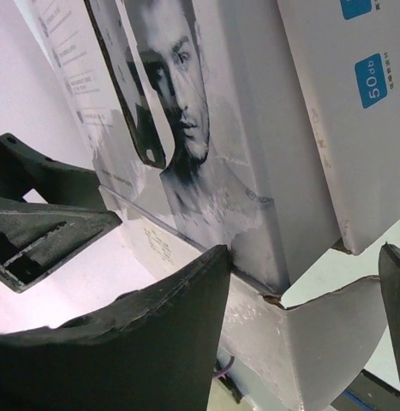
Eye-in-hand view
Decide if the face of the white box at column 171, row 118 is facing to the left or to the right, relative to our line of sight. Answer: to the left
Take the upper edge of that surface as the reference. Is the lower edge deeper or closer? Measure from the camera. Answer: deeper
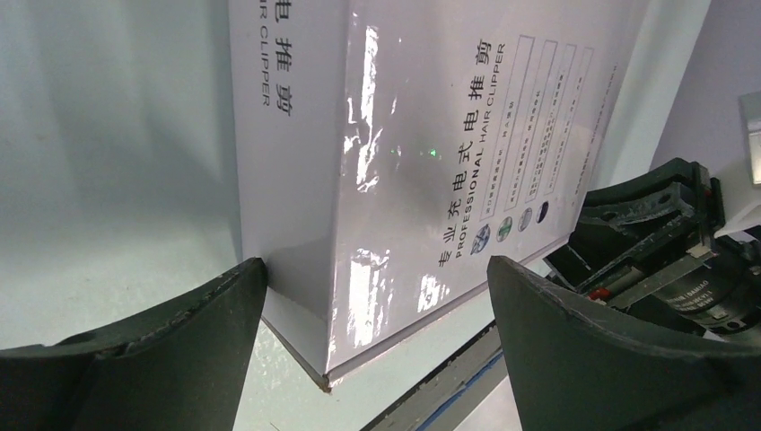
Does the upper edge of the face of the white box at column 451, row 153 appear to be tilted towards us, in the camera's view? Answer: yes
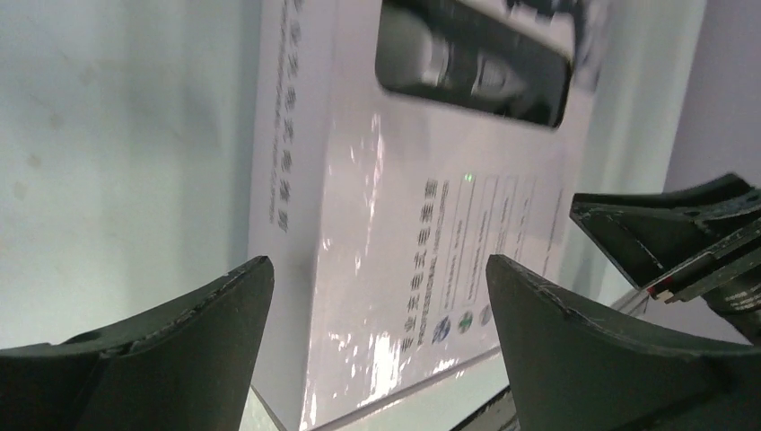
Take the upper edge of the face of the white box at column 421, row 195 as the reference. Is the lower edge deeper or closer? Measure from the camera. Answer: deeper
